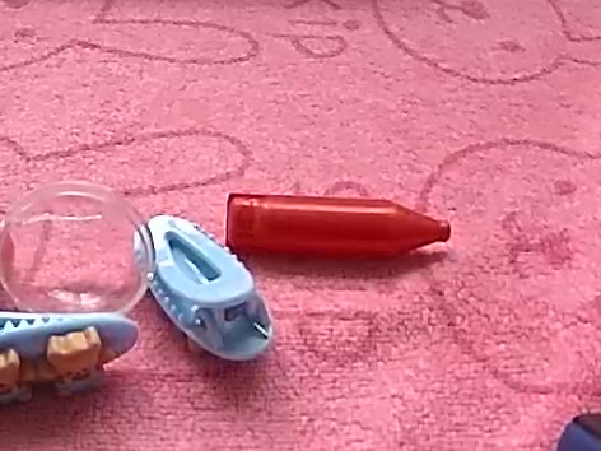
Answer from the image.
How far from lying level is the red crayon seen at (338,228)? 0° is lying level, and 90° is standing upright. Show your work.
Ends: right (450,231); left (226,224)
Axis, left to right (right, down, forward): (1.00, 0.03, 0.04)
Up: (0.06, -0.75, -0.66)
Result: 0°.
